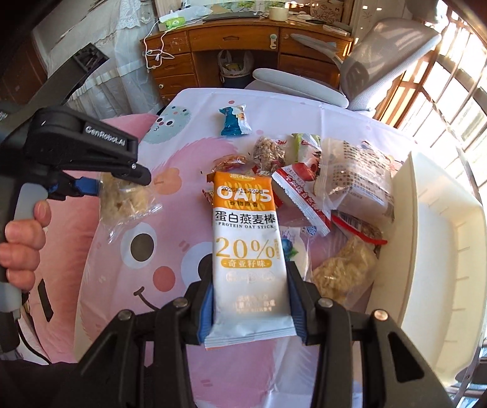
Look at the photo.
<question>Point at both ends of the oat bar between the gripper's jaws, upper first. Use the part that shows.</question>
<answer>(241,169) and (257,347)</answer>
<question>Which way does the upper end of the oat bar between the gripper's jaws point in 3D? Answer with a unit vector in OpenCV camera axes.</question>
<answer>[-0.07, -0.82, 0.57]</answer>
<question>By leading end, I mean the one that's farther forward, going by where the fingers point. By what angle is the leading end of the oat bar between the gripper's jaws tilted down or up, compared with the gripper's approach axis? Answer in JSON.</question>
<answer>{"direction": "up", "degrees": 44}</answer>
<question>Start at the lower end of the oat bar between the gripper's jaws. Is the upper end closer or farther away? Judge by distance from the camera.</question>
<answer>Farther away</answer>
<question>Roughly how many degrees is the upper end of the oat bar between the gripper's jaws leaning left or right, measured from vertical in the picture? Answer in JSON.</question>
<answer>{"direction": "left", "degrees": 5}</answer>
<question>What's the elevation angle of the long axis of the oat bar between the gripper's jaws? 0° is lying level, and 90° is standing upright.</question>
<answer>9 degrees</answer>
